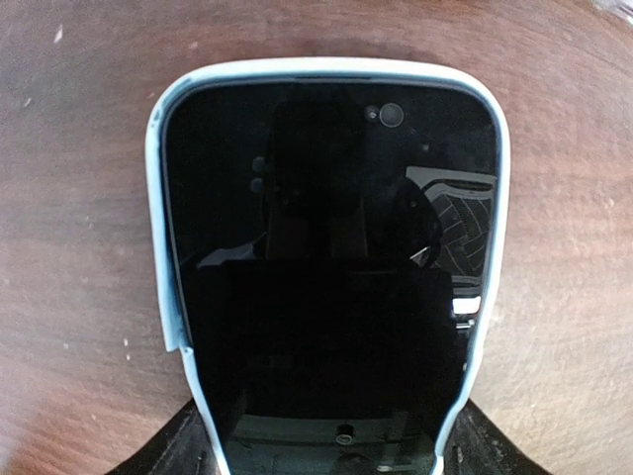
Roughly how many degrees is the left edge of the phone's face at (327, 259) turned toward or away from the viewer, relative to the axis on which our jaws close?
3° toward

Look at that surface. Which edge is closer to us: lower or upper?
upper

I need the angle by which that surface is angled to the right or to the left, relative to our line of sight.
3° right

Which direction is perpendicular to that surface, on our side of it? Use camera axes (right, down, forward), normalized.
[0.02, 0.22, -0.98]

